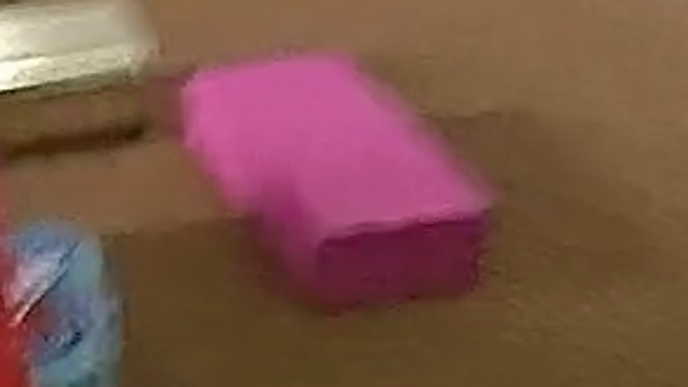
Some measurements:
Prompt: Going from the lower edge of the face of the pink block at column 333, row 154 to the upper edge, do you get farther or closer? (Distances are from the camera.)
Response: farther

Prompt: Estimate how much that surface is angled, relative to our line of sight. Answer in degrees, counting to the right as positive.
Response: 4

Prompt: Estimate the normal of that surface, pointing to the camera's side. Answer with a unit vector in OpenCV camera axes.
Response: (0.04, -0.87, -0.50)

